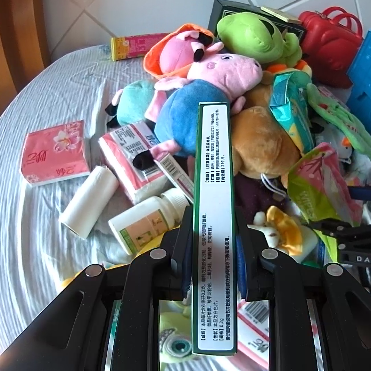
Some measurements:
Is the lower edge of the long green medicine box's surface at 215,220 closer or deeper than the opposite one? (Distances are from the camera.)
Closer
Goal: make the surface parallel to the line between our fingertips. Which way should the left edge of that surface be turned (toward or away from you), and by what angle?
Turn it toward me by 3 deg
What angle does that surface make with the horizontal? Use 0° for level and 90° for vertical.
14 deg
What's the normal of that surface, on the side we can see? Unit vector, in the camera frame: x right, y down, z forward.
[-0.15, -0.41, -0.90]
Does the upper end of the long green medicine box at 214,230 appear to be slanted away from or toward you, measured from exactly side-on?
Away
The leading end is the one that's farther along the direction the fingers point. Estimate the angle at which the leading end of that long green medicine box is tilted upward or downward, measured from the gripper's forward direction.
Up by 43 deg
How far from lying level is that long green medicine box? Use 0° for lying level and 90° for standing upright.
6 deg
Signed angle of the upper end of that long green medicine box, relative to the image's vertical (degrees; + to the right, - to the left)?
0
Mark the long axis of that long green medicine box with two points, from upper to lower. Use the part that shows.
213,101 and 214,355
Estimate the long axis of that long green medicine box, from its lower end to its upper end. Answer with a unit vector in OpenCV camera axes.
[0.06, -0.91, 0.41]
